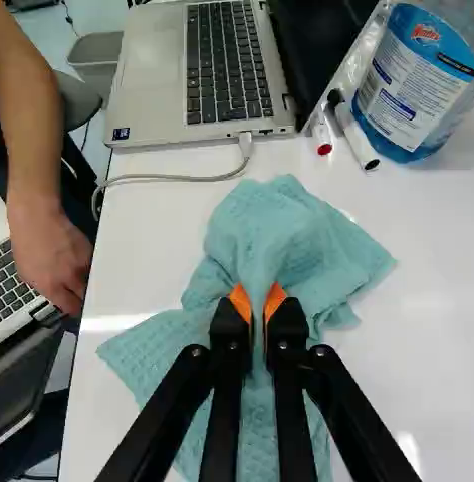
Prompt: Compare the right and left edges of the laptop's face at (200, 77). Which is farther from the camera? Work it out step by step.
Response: Normal (right, down, forward): [-0.08, -0.41, -0.91]
Result: Left.

